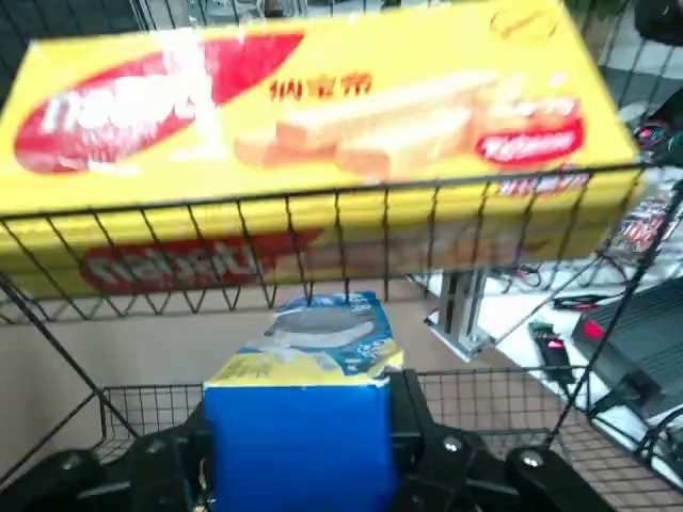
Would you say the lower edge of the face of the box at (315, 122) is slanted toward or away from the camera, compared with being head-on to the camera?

toward

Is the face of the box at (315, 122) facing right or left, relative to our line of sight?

left

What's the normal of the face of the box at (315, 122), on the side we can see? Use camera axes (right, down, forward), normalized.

x=-0.08, y=-0.46, z=-0.88

